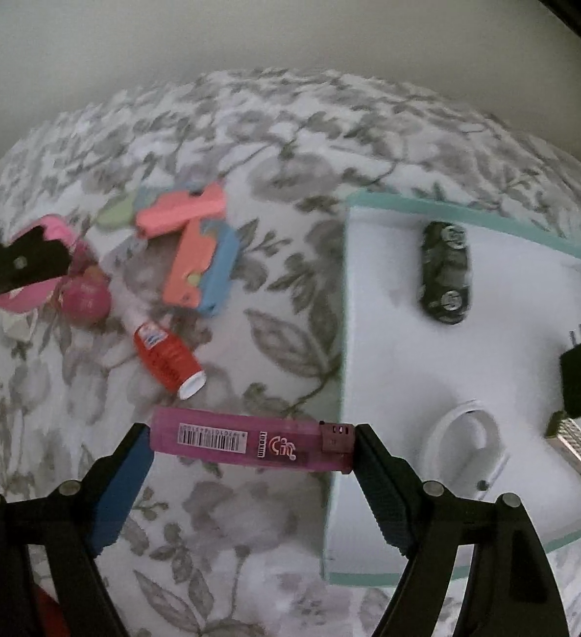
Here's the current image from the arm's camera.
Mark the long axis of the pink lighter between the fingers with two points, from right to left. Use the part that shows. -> x=354, y=449 and x=149, y=426
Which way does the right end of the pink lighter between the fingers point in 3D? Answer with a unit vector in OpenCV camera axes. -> [1.00, 0.09, 0.03]
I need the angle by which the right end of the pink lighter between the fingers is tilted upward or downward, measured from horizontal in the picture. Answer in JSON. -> {"direction": "down", "degrees": 6}
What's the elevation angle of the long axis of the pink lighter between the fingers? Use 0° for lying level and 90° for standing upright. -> 7 deg
